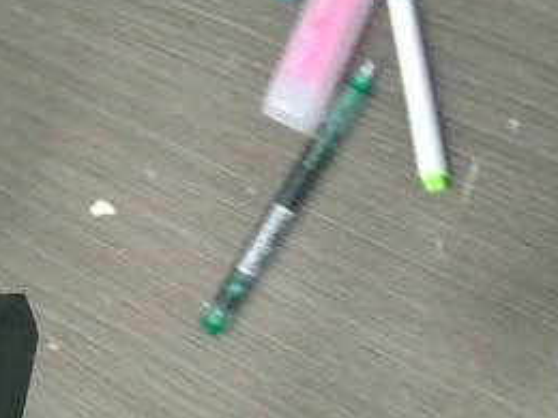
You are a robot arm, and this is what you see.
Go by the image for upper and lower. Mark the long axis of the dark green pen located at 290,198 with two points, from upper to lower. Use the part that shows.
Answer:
373,63 and 208,333
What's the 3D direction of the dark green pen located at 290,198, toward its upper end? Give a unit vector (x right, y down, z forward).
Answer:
x=0.51, y=-0.84, z=-0.18
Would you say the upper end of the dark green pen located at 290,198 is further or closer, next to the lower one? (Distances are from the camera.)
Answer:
closer
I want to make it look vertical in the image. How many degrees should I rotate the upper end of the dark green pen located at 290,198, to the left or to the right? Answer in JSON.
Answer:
{"turn": "left", "degrees": 31}
